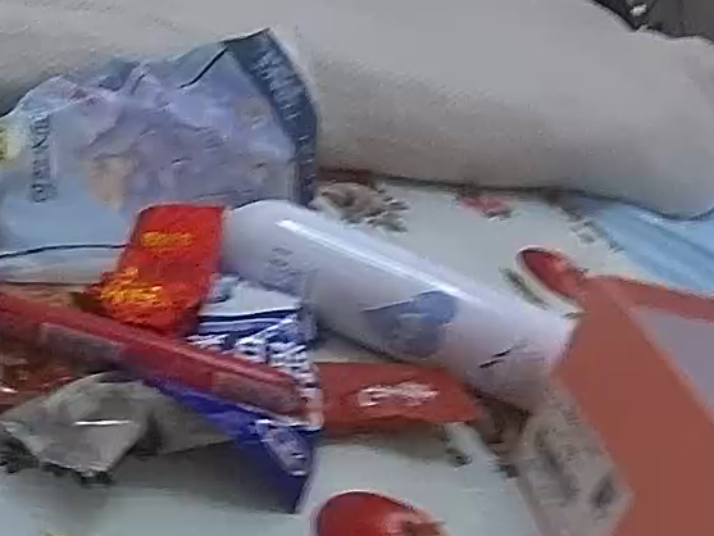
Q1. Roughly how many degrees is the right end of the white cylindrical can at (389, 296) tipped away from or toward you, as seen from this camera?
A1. 0°.

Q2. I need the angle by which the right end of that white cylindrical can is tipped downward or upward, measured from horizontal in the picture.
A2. 25° down.

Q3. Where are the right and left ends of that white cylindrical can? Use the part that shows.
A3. (552, 374) and (223, 221)

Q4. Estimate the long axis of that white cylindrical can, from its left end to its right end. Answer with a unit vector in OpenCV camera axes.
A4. x=0.91, y=0.41, z=-0.04

